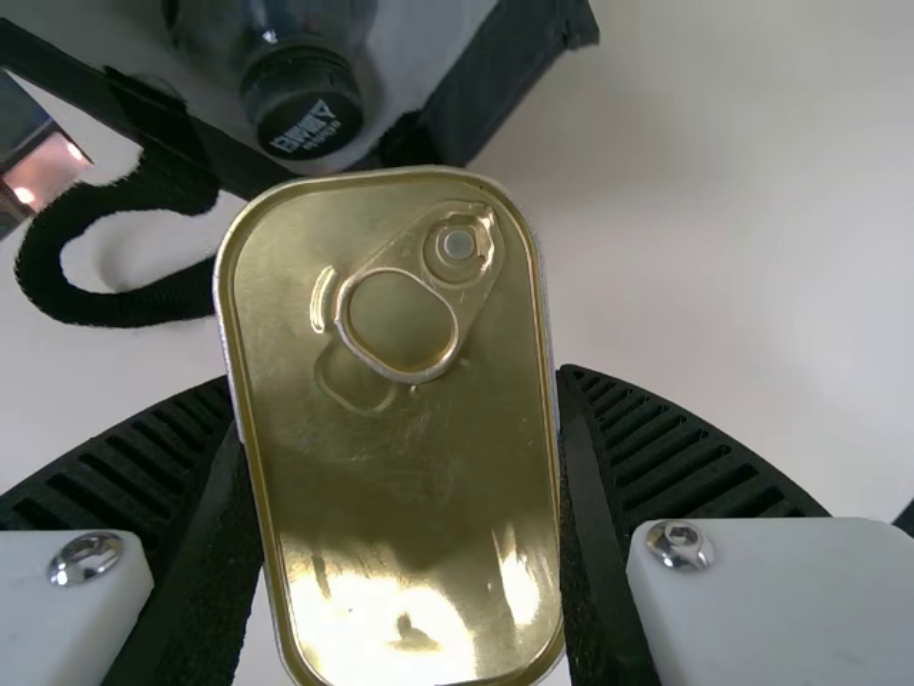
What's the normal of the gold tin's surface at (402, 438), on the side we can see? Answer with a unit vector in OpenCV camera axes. x=0.07, y=0.04, z=-1.00
